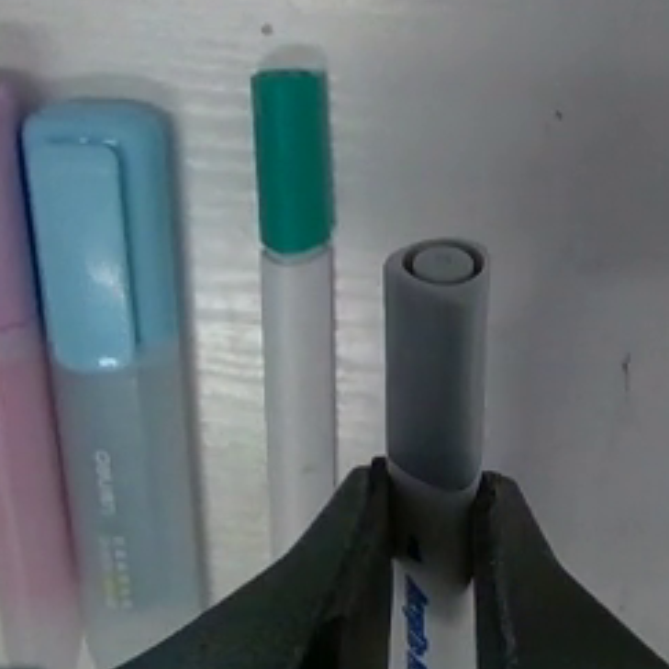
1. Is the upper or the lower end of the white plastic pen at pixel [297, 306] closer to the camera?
Upper.
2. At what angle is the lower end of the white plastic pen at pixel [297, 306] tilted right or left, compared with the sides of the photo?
Right by 2 degrees.
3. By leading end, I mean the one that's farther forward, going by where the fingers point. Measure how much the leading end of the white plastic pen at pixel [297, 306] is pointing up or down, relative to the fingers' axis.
Up by 69 degrees.
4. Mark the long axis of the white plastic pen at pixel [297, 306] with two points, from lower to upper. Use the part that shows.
[304, 556] and [290, 50]
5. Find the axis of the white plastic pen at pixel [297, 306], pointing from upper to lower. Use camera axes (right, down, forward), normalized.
[0.01, 0.88, 0.47]
